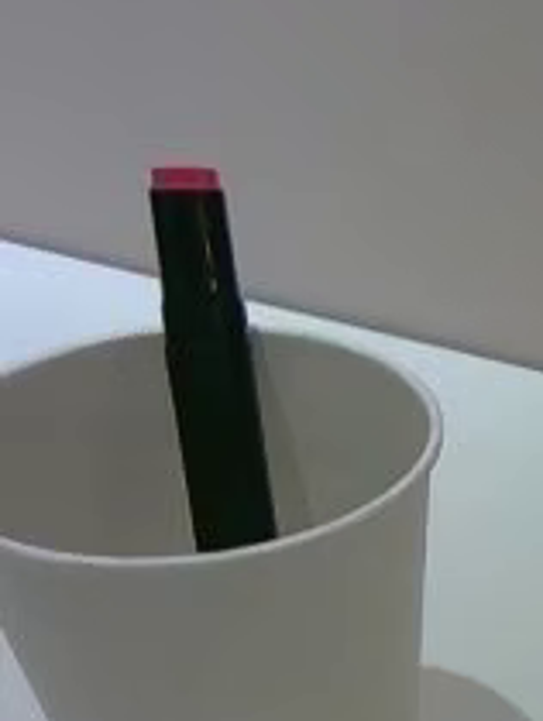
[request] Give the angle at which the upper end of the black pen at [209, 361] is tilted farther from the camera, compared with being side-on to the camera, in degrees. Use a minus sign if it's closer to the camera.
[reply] -2
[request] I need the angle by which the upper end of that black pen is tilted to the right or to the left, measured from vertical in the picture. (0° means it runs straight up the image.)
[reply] To the left by 9 degrees.
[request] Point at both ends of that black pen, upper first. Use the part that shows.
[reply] [180, 169] and [237, 546]
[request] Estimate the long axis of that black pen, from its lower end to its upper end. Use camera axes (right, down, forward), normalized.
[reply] x=-0.10, y=-0.99, z=-0.03
